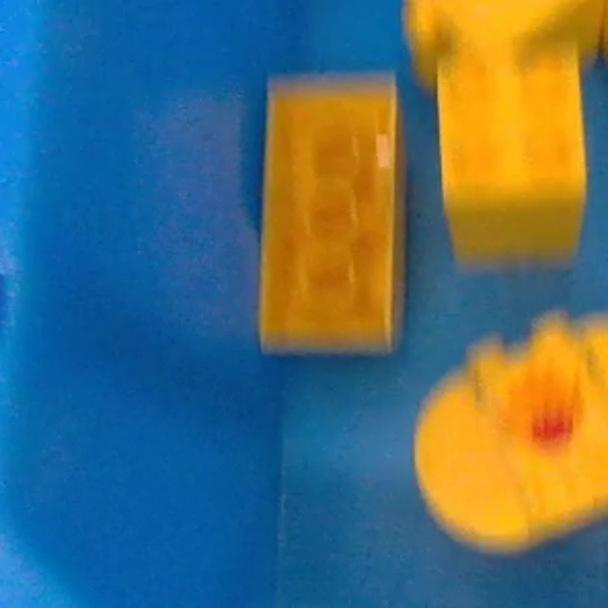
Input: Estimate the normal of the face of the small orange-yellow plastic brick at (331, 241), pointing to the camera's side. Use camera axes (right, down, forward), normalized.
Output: [-0.16, -0.28, -0.95]
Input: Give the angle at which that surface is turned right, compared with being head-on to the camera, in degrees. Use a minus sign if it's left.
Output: -7
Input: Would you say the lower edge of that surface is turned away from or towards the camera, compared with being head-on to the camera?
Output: Towards
